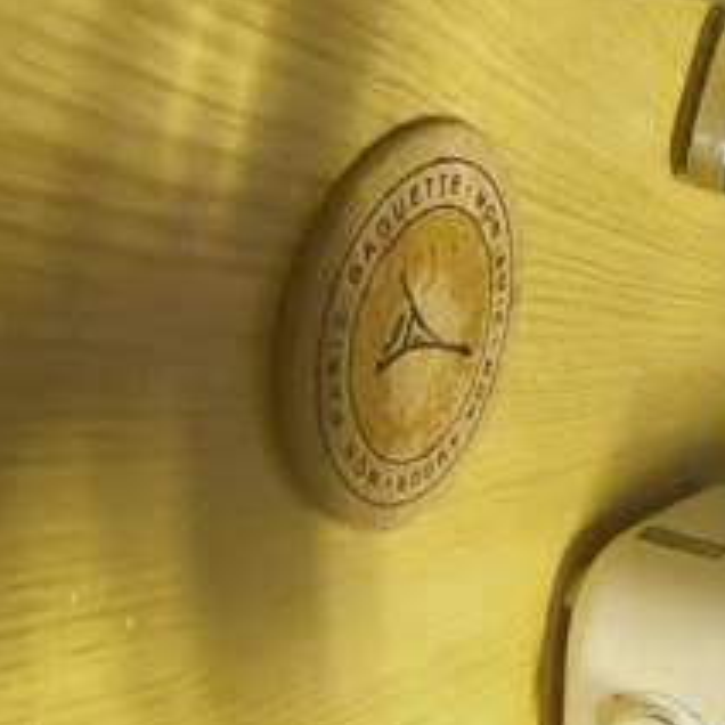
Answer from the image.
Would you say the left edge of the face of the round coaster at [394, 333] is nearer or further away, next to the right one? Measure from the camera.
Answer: Nearer
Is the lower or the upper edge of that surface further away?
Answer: Lower
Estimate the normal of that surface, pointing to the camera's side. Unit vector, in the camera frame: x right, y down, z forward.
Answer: (0.81, 0.19, -0.56)
